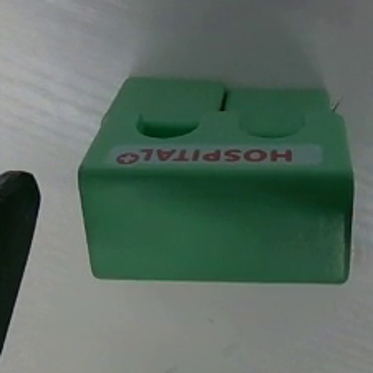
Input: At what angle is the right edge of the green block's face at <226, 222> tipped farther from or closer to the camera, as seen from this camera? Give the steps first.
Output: Normal (right, down, forward): [-0.13, 0.47, -0.87]
Result: 5° closer
